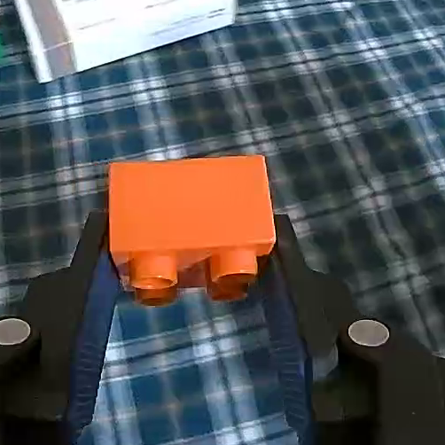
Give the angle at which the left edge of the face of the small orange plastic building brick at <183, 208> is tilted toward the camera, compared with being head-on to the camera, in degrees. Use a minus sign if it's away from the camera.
0
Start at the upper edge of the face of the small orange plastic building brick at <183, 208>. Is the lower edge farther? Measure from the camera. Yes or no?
No.
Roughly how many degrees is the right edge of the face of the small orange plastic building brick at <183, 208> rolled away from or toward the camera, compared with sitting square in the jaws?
Toward the camera by 1 degree.
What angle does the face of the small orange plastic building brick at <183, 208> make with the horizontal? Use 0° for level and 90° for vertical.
8 degrees.
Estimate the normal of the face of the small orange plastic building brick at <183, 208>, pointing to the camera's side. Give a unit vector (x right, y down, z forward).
(0.06, -0.33, -0.94)
